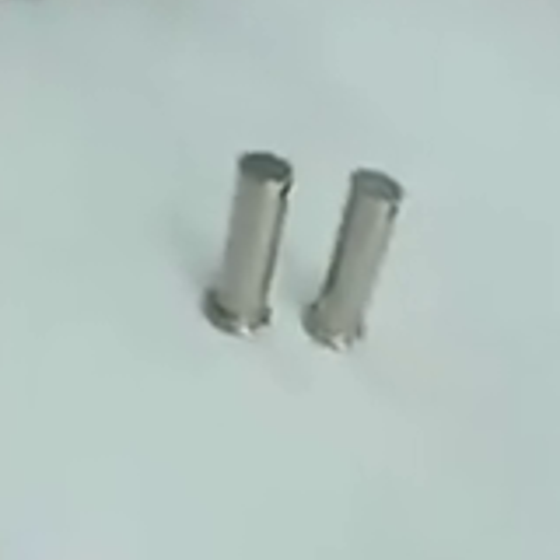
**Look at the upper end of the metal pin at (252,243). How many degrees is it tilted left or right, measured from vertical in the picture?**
right by 11 degrees

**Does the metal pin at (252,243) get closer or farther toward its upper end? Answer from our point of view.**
closer

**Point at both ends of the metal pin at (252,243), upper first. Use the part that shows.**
(268,153) and (232,333)

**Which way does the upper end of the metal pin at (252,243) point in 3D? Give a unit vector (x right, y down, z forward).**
x=0.21, y=-0.78, z=-0.58

